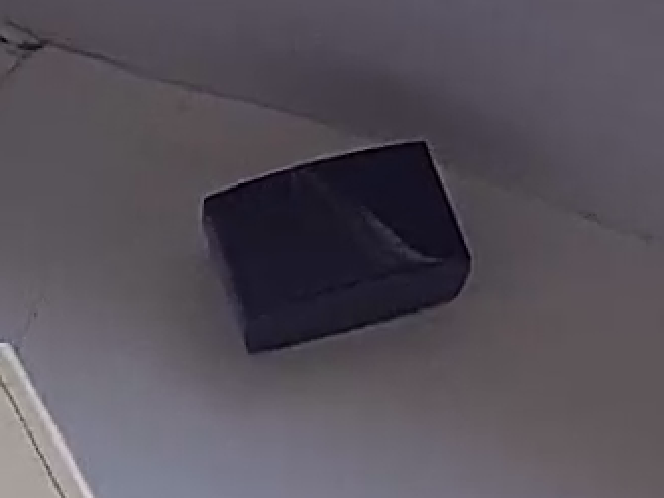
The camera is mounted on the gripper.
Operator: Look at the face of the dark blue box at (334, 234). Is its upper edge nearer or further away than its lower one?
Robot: Further away
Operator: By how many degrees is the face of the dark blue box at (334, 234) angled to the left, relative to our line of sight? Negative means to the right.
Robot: -10
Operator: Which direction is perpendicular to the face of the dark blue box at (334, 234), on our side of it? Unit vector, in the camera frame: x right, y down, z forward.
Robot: (0.16, -0.28, -0.94)
